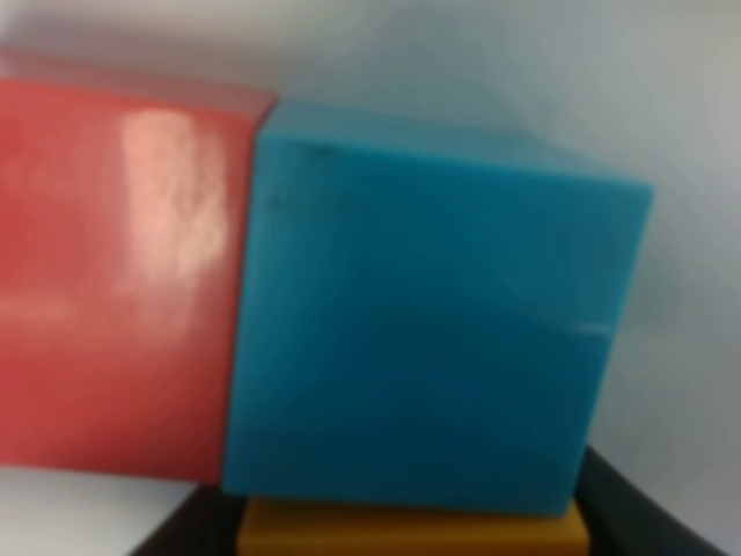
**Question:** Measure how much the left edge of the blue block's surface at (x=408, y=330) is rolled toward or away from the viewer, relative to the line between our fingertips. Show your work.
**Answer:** Normal (right, down, forward): [0.01, 0.31, -0.95]
Line between the fingertips: [1.00, 0.01, 0.03]
Result: 1° away from the viewer

